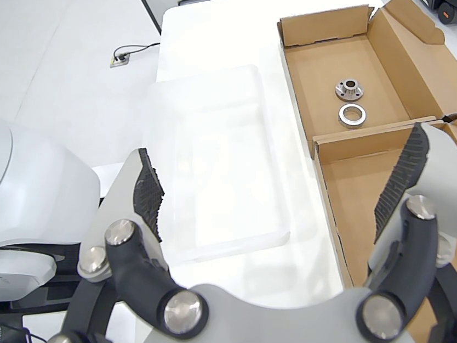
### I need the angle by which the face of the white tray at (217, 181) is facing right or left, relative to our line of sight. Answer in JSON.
{"direction": "left", "degrees": 18}

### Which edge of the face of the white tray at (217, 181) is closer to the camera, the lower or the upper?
The lower edge.

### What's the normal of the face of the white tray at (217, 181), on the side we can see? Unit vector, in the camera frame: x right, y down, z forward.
[-0.26, -0.39, -0.88]

